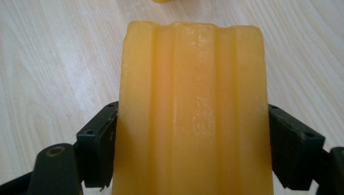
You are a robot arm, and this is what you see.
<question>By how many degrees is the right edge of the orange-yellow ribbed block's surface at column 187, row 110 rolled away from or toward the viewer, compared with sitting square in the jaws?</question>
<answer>0 degrees</answer>
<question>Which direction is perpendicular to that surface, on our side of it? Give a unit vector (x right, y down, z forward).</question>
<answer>x=0.00, y=-0.16, z=-0.99</answer>
